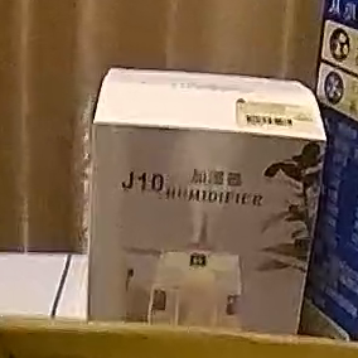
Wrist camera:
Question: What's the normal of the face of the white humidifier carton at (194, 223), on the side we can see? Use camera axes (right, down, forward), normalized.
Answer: (0.00, 0.33, -0.94)

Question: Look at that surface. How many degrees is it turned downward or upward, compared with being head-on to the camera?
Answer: downward by 22 degrees

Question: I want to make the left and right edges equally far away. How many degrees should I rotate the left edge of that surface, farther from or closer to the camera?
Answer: turn it farther from the camera by 1 degree

